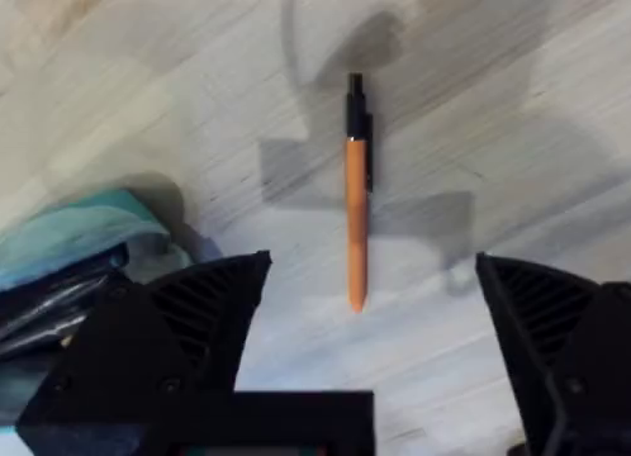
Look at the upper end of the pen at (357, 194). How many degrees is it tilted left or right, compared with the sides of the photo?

0 deg

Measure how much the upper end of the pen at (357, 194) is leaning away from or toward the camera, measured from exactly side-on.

25 deg toward

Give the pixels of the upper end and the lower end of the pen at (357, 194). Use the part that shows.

(358, 74) and (357, 312)

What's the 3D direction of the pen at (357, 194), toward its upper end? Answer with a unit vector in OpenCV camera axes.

[-0.04, -0.89, -0.46]

